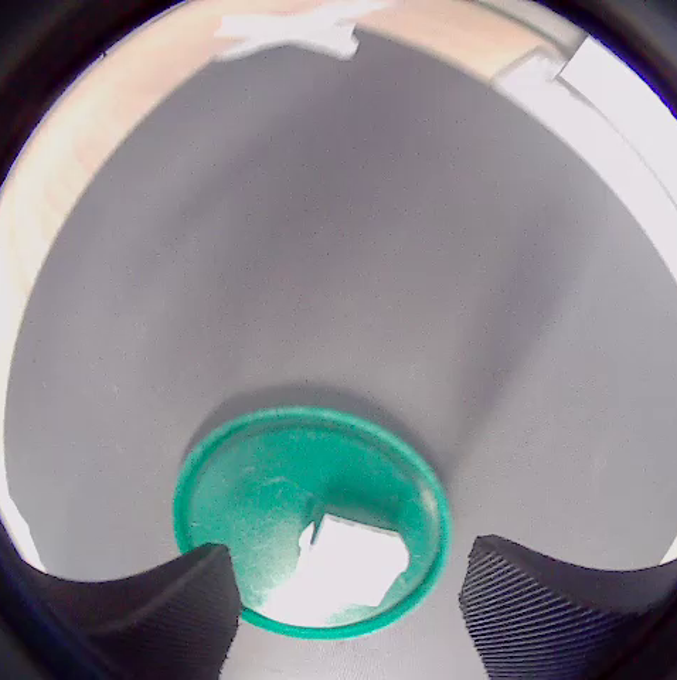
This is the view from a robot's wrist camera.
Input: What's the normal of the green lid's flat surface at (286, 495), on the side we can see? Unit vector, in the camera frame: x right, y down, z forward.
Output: x=-0.02, y=-0.07, z=-1.00
